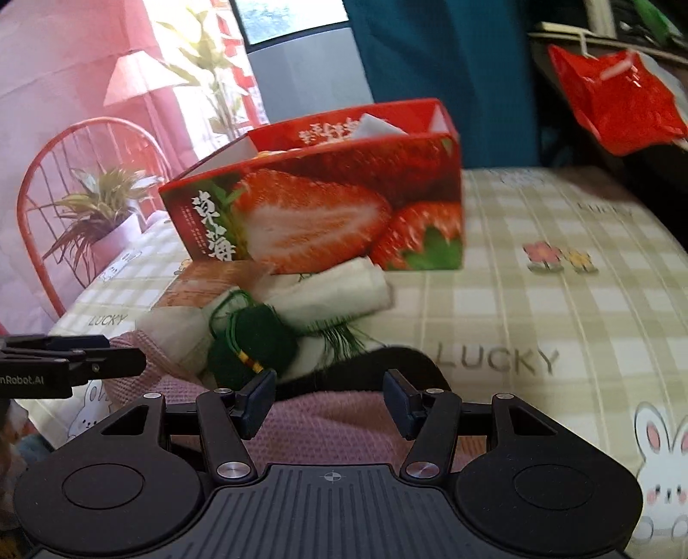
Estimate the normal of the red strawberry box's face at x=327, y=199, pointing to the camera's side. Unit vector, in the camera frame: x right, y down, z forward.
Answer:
x=-0.23, y=0.63, z=-0.74
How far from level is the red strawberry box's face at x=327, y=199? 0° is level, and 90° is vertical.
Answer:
90 degrees
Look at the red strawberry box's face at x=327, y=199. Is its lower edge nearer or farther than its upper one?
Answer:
Farther
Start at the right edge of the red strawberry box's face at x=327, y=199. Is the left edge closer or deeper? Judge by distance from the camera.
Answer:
Deeper
